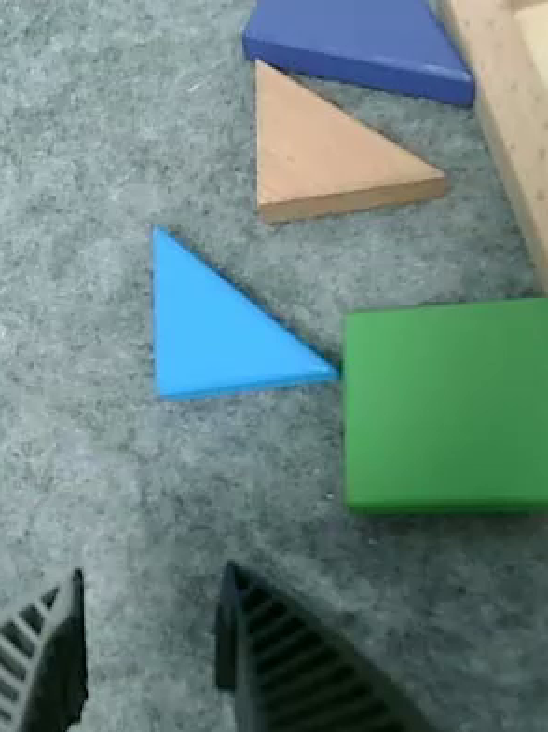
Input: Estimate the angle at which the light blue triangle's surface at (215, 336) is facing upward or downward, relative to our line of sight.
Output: 21 degrees up
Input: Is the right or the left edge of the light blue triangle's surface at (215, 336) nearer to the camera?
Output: right
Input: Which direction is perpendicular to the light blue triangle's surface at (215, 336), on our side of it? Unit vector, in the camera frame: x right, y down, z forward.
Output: (-0.11, -0.32, -0.94)
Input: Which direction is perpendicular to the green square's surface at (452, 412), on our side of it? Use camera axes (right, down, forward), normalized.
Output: (-0.14, -0.34, -0.93)
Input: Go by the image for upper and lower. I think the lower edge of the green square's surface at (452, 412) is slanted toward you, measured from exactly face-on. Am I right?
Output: yes
